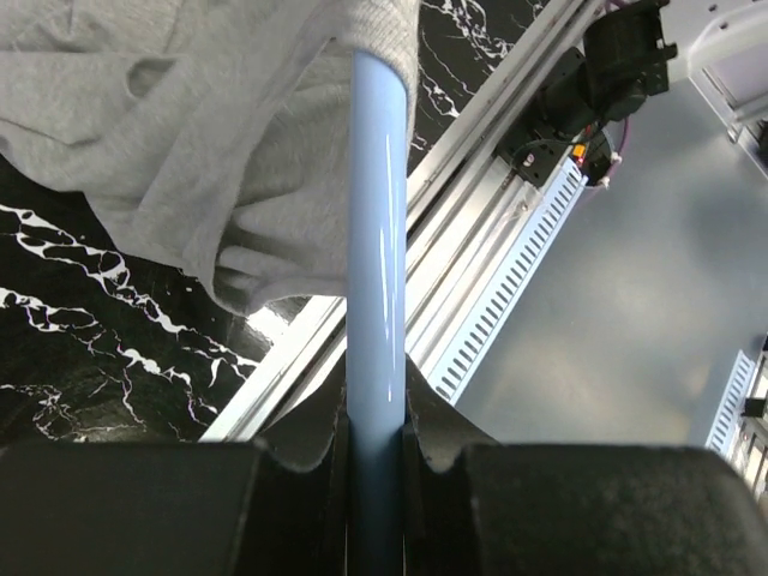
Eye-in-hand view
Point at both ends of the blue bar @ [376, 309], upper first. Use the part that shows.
[380, 53] and [372, 575]
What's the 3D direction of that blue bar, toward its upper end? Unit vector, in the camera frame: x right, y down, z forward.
x=0.01, y=-0.99, z=0.10
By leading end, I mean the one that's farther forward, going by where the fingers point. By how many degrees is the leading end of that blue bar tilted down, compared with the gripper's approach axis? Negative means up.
-35
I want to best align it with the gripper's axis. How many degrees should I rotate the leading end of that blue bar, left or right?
0°
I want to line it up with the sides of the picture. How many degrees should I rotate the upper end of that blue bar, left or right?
Turn it 1° left
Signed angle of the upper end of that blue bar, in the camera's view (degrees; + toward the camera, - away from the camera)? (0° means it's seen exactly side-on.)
-4
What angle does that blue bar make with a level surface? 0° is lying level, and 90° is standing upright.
3°
